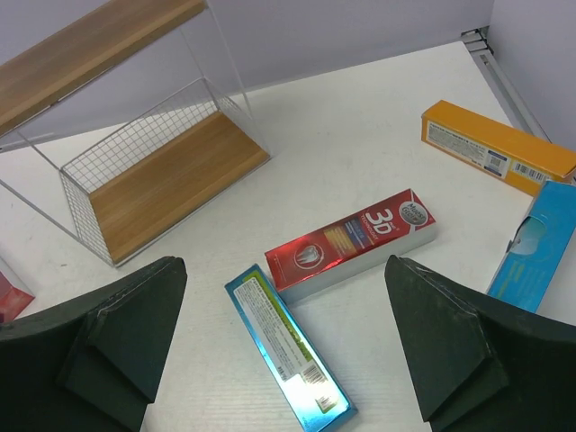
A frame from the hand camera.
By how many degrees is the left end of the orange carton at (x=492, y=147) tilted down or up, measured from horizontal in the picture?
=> 24° up.
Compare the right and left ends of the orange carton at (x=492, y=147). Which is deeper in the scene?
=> The left end.
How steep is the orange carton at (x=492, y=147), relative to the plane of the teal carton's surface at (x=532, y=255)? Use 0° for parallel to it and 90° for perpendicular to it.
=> 5°.
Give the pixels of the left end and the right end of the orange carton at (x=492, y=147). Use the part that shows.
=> (x=422, y=116) and (x=574, y=183)
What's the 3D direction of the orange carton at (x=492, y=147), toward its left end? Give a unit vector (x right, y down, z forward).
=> x=-0.61, y=-0.53, z=0.59
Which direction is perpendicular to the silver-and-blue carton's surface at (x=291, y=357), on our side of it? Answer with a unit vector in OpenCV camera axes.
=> x=-0.26, y=-0.55, z=-0.79
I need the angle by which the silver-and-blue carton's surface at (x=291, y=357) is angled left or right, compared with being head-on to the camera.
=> 15° left.
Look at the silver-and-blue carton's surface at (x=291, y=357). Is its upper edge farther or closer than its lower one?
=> Farther.
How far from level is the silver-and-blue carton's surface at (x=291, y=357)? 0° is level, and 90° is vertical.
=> 1°.
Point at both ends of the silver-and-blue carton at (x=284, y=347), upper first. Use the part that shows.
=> (x=240, y=274) and (x=334, y=430)
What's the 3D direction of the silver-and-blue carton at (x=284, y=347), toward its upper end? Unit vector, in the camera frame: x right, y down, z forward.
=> x=-0.51, y=-0.62, z=0.60
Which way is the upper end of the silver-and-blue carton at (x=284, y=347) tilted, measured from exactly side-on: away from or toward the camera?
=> Away from the camera.
